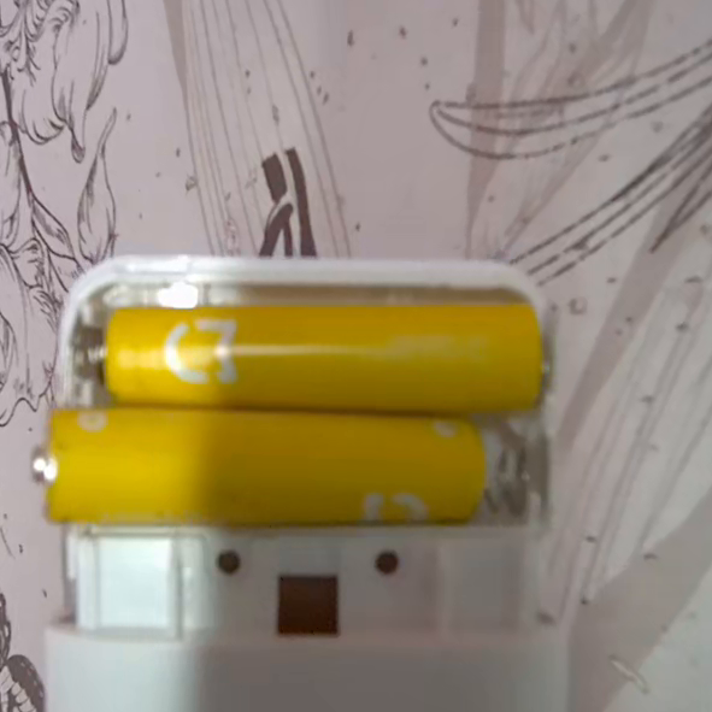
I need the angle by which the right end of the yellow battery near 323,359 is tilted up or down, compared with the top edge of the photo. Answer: 0°
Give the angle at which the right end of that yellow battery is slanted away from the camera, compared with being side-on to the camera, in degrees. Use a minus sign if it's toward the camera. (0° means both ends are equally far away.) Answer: 3
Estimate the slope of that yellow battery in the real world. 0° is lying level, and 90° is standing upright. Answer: 45°
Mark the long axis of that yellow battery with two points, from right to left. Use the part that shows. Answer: 543,358 and 103,360
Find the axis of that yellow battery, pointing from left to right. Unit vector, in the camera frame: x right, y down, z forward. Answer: [1.00, 0.00, 0.09]
